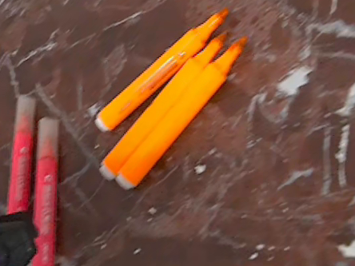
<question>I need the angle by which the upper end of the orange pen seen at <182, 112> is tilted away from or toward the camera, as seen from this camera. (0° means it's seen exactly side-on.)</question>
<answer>Toward by 6 degrees</answer>
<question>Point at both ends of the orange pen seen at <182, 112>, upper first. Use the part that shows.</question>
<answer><244, 39> and <121, 185></answer>
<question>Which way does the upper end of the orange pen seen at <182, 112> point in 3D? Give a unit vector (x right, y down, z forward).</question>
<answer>[0.66, -0.73, -0.14]</answer>
